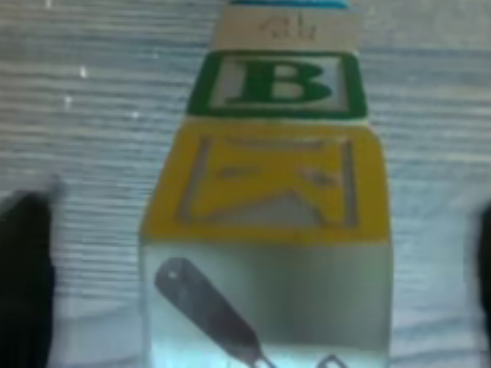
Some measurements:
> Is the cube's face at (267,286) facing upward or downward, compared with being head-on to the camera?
down
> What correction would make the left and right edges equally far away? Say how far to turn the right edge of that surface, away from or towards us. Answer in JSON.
{"turn": "away", "degrees": 5}
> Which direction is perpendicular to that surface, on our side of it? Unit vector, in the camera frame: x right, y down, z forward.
[-0.10, 0.52, -0.85]
